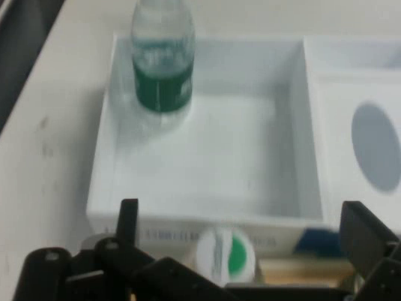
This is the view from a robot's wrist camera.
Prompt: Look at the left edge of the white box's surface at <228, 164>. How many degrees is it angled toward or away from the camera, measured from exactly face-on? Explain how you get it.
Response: Normal (right, down, forward): [0.02, -0.49, -0.87]
Result: Toward by 5 degrees

